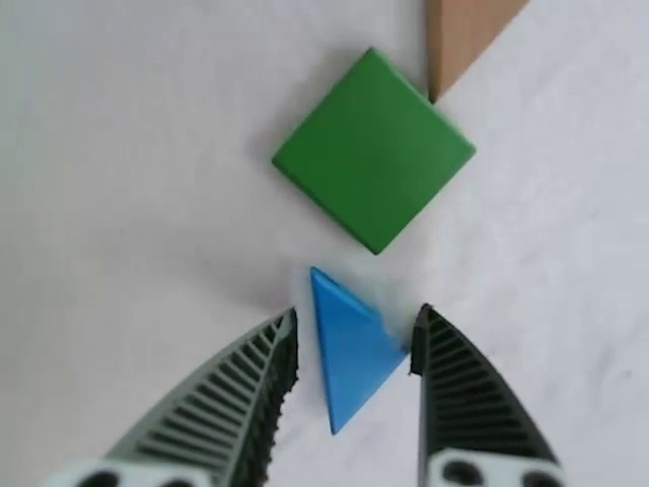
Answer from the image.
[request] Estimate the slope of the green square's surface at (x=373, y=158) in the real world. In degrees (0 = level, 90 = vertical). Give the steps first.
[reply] Normal (right, down, forward): x=0.05, y=0.24, z=-0.97
Up: x=0.06, y=0.23, z=-0.97
Result: 0°
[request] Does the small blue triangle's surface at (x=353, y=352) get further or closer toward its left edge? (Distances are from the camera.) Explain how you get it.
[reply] Normal (right, down, forward): x=0.14, y=0.24, z=-0.96
Result: closer
